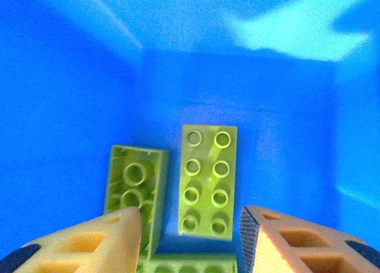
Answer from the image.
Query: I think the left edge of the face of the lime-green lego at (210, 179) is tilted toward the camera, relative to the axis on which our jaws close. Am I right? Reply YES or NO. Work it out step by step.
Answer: Normal (right, down, forward): (-0.16, -0.01, -0.99)
Line between the fingertips: (1.00, -0.01, 0.00)
Result: NO
